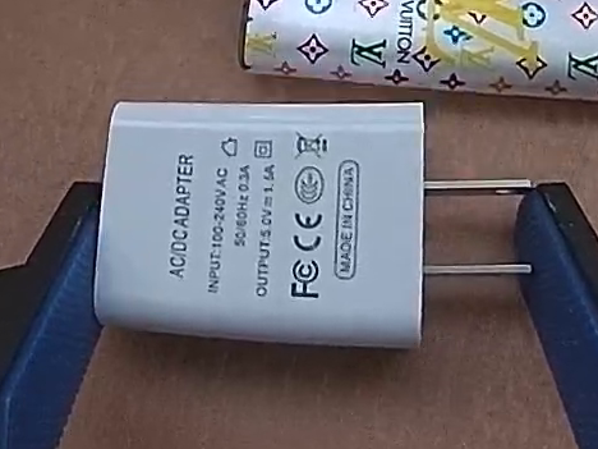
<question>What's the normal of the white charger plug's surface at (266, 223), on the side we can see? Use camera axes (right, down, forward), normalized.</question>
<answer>[-0.12, -0.06, -0.99]</answer>
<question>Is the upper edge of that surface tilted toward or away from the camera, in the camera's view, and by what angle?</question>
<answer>4 deg away</answer>
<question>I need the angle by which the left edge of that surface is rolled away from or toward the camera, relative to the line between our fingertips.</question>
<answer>6 deg away</answer>
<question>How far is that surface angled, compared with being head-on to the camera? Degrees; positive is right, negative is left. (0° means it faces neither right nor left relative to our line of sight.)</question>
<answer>-9</answer>
